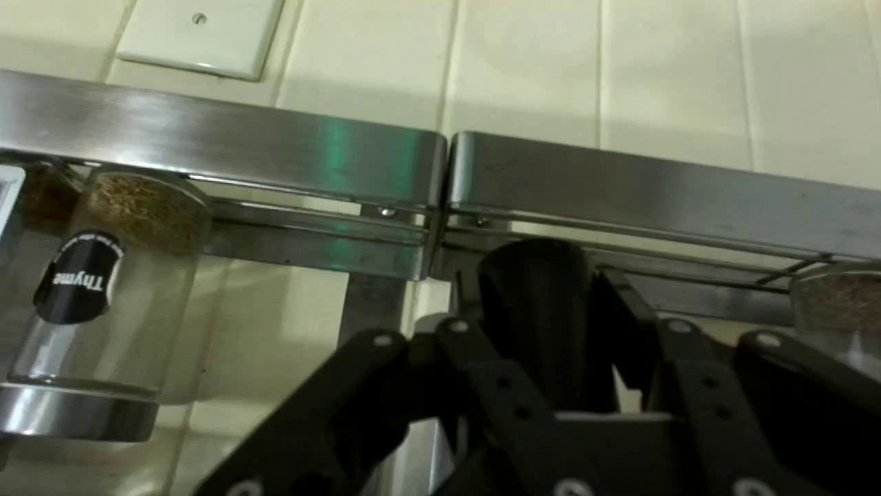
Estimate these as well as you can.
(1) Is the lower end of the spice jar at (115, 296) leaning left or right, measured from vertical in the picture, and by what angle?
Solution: Left by 18°.
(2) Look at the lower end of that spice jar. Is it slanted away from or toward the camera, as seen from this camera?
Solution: Toward the camera.
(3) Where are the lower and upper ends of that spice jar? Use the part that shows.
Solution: (70, 437) and (155, 169)
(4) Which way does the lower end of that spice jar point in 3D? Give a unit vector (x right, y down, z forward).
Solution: [-0.07, 0.93, -0.37]
